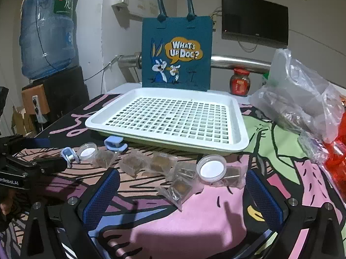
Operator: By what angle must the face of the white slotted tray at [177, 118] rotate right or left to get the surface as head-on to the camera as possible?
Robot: turn it 1 degree left
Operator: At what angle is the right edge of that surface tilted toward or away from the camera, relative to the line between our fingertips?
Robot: 1 degree away
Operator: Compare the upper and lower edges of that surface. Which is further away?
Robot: upper
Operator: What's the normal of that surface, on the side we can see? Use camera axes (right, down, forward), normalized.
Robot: (-0.01, -0.85, -0.53)
